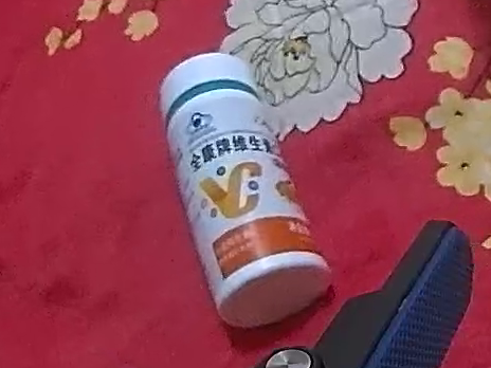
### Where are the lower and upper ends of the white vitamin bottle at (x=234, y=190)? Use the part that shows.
(x=279, y=322) and (x=203, y=53)

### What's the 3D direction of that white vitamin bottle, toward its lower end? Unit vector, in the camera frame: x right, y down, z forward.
x=0.24, y=0.82, z=-0.52

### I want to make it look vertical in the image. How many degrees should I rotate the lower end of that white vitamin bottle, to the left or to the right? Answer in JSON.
{"turn": "left", "degrees": 16}

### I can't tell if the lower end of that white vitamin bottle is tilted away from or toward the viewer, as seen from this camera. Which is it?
Toward

